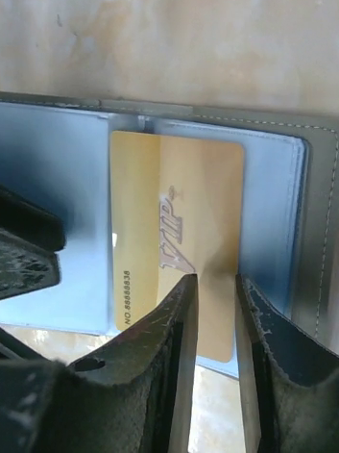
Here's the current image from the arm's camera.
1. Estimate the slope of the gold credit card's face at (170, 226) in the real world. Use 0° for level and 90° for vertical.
8 degrees
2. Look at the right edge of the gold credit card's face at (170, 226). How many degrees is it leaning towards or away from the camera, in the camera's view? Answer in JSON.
{"direction": "towards", "degrees": 30}
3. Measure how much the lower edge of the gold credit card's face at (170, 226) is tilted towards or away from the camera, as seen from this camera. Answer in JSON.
{"direction": "away", "degrees": 18}
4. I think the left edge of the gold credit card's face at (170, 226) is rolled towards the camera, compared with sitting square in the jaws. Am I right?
Nope
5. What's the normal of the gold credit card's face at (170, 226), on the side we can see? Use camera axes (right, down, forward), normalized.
x=-0.49, y=0.26, z=-0.83
